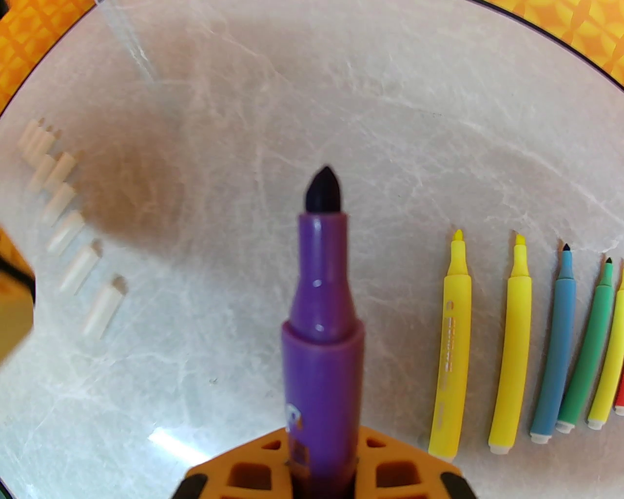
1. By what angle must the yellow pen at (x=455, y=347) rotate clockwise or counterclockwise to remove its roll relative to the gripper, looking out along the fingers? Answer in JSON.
{"turn": "counterclockwise", "degrees": 8}
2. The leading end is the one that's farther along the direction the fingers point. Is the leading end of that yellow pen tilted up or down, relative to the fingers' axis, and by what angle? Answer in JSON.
{"direction": "up", "degrees": 50}
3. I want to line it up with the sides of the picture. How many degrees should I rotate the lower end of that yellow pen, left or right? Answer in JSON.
{"turn": "right", "degrees": 4}
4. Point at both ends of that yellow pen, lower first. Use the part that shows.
(x=440, y=460) and (x=457, y=230)
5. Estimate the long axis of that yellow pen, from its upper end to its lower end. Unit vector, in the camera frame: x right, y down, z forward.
x=-0.10, y=0.96, z=-0.28
